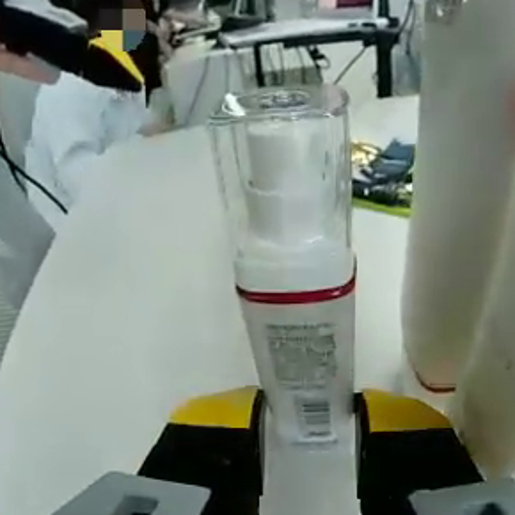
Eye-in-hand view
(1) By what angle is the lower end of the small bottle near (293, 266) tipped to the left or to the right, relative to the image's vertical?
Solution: 5° to the right.
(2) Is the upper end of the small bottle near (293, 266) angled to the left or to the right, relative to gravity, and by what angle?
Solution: 1° to the right.
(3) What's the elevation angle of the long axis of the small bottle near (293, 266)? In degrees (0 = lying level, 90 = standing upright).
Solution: 83°.
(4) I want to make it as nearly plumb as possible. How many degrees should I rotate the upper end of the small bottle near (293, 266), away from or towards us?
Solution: Turn it 7° towards us.
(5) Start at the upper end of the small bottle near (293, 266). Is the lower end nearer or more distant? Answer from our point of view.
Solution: More distant.
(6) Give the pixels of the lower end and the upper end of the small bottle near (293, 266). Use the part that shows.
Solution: (311, 443) and (278, 88)
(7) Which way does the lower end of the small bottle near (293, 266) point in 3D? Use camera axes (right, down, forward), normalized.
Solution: (0.12, 0.87, 0.47)
